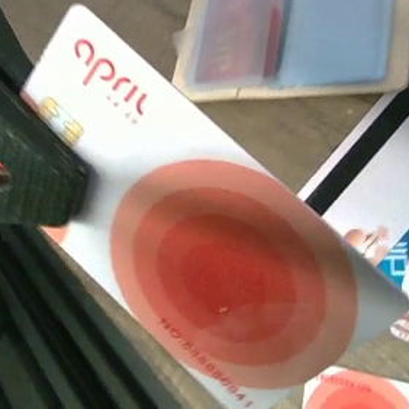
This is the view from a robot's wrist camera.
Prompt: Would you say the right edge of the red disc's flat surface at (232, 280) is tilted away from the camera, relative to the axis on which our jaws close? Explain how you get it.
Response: Normal (right, down, forward): x=-0.38, y=0.48, z=-0.79
Line between the fingertips: x=1.00, y=0.00, z=0.00
Result: nope

